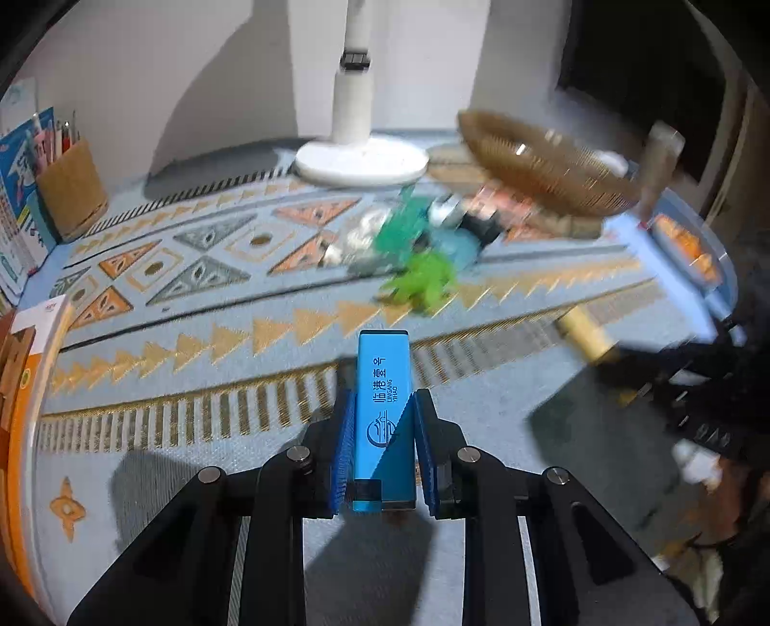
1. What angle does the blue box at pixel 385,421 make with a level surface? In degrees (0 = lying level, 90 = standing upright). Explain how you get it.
Ends: upper 383,329; lower 386,511
Axis, lower to upper (right, down, forward): [-0.01, -0.78, 0.63]
Up: [0.09, -0.64, -0.76]
Result: 1 degree.
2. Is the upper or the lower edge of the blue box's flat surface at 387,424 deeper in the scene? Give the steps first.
Normal (right, down, forward): [0.05, -0.63, -0.77]
Result: Upper.
